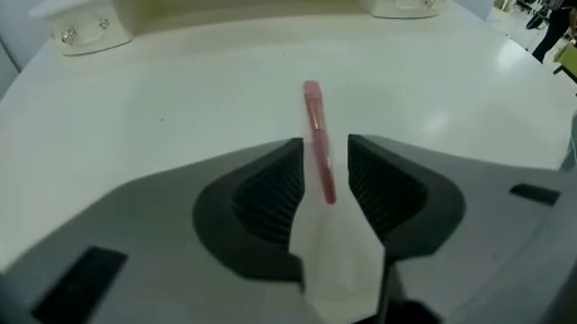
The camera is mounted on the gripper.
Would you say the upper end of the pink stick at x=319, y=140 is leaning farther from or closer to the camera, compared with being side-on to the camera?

farther

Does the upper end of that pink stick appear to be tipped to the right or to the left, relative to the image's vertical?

left

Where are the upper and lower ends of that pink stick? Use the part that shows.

x=310, y=80 and x=330, y=204

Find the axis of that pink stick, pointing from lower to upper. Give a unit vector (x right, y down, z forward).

(-0.04, -0.92, 0.38)

